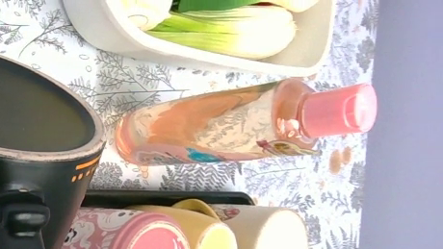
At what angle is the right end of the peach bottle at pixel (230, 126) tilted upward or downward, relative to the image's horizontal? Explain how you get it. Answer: Ends: right (376, 106); left (115, 142)
Result: 8 degrees up
